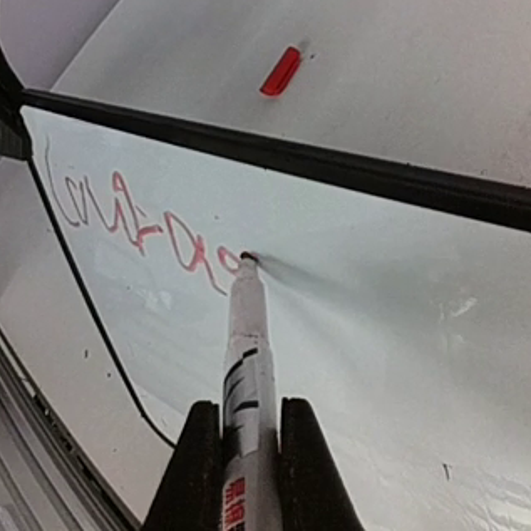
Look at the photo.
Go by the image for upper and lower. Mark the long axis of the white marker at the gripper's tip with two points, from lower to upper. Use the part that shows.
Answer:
(x=250, y=530) and (x=248, y=253)
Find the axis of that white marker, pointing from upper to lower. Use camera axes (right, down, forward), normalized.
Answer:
[0.03, 0.50, -0.87]
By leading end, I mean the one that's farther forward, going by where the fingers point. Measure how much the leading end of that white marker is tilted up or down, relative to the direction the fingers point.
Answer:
10 deg down.
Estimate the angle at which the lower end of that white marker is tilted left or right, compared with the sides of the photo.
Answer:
0 deg.
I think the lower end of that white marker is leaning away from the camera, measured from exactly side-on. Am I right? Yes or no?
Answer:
No.
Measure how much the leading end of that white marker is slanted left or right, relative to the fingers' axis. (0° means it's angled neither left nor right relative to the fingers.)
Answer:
1 deg left.
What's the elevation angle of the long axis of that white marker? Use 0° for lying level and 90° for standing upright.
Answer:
29 deg.
